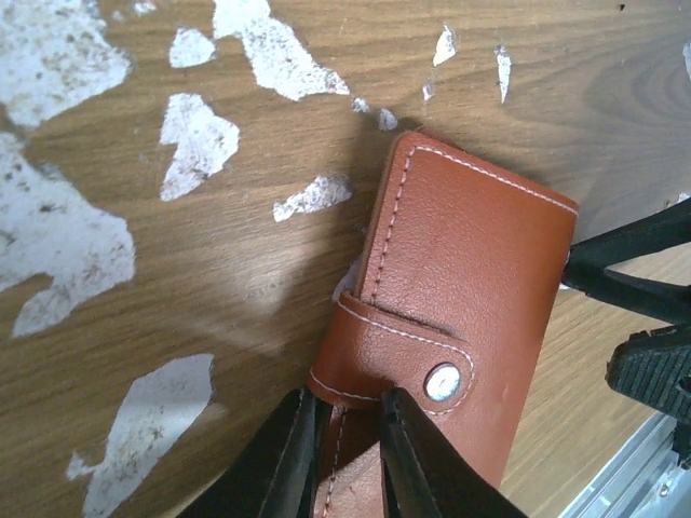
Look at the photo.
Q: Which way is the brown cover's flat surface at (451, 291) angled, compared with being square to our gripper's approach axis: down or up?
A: up
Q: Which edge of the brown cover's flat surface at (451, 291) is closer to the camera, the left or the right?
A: left
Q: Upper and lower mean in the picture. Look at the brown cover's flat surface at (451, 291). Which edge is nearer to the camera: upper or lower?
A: upper
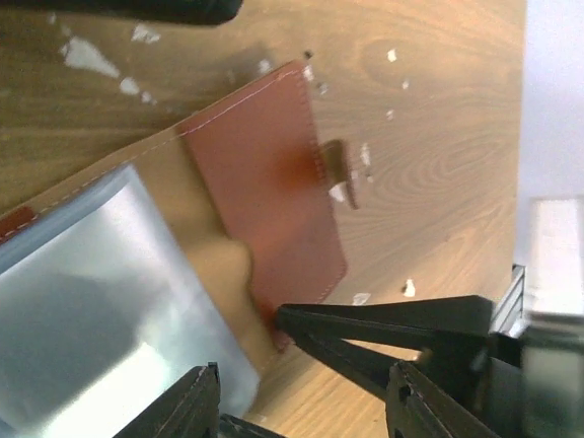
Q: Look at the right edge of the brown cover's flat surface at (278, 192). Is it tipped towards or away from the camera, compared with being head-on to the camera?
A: away
